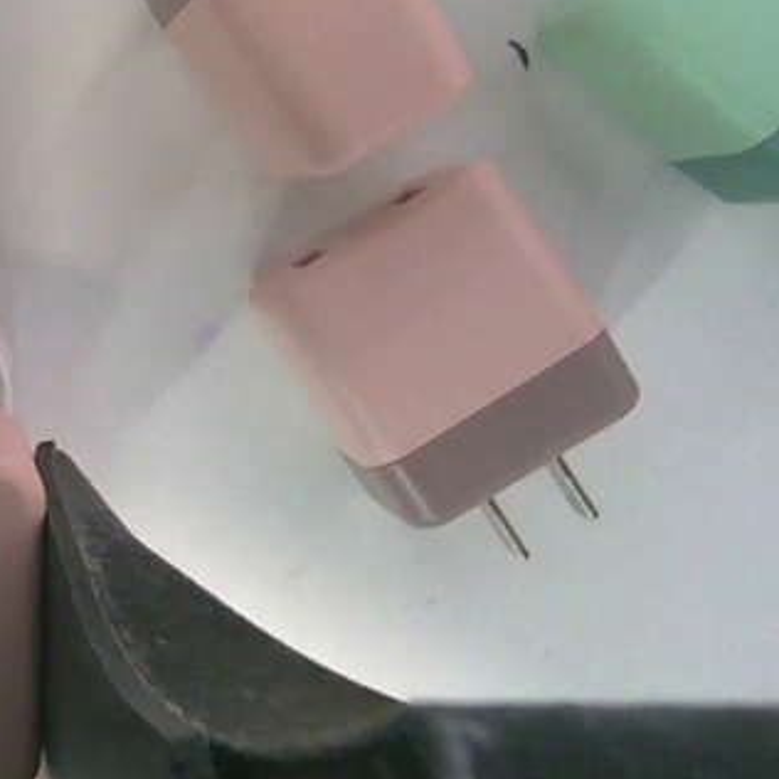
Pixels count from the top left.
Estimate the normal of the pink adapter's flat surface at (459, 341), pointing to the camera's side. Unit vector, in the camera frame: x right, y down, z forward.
(0.29, 0.14, -0.95)
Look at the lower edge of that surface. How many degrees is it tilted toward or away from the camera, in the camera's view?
6° away
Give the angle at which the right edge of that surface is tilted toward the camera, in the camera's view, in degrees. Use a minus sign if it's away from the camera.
-20
